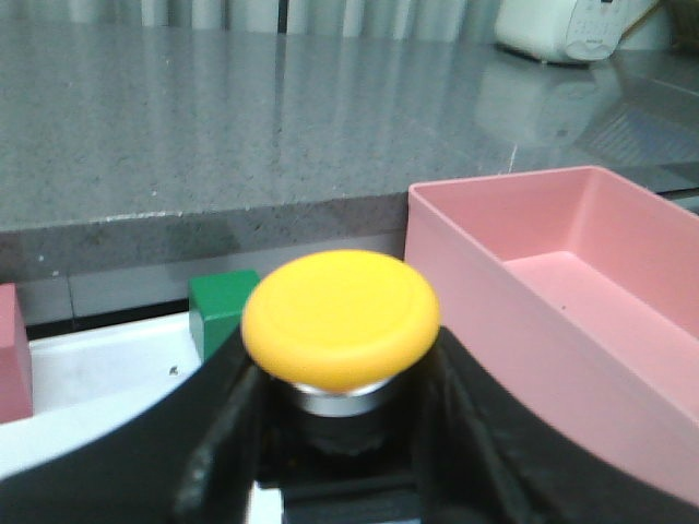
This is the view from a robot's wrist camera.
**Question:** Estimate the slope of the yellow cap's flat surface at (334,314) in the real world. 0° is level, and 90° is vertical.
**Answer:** 7 degrees.

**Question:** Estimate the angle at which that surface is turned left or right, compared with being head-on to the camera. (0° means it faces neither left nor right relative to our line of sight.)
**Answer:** 1 degree right.

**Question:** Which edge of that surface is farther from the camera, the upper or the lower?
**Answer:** Upper.

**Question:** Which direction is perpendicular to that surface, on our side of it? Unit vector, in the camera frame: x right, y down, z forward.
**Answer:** [0.03, -0.80, -0.60]

